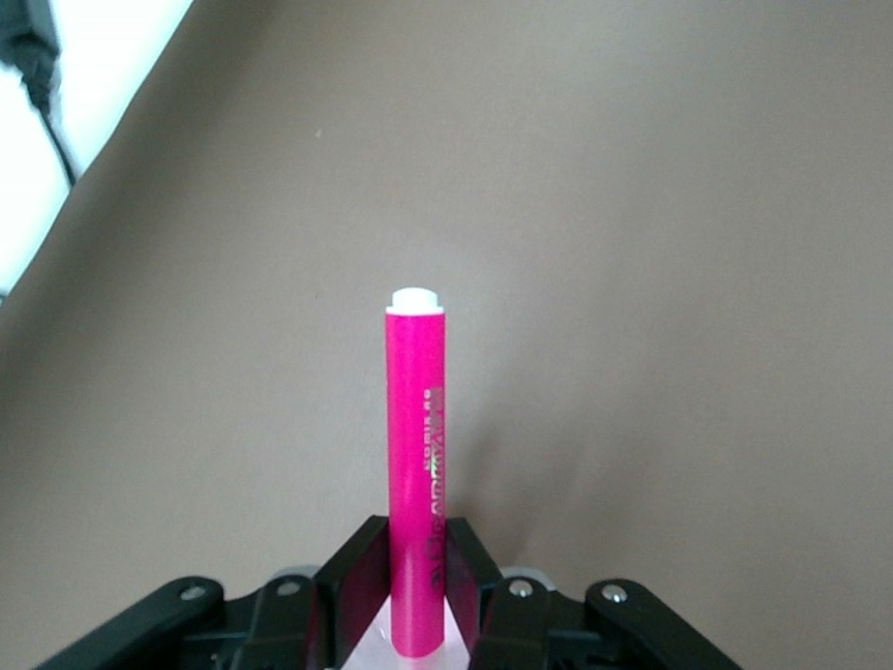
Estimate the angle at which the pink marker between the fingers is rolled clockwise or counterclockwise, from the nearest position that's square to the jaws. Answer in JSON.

{"direction": "clockwise", "degrees": 2}

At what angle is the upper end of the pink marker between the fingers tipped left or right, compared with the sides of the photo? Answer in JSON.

{"direction": "right", "degrees": 1}

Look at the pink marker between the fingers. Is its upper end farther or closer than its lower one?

Closer

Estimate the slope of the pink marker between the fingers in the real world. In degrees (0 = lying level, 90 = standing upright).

15°

